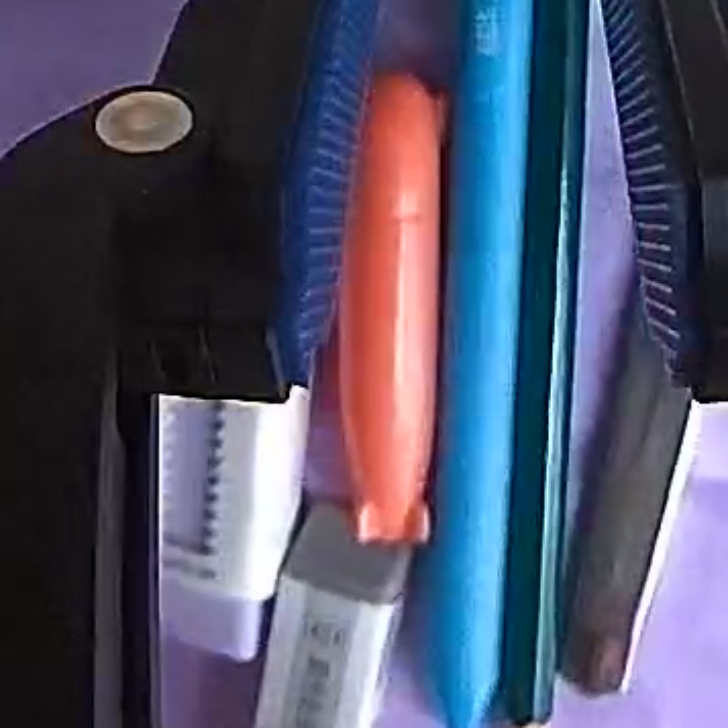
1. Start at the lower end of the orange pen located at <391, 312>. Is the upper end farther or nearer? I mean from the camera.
Nearer
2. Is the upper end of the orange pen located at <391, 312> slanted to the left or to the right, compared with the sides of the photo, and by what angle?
4° right
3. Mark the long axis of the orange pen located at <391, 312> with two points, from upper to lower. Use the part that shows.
<409, 70> and <376, 551>
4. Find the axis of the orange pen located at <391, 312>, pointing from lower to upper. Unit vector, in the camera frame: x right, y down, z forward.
x=0.07, y=-0.95, z=-0.29
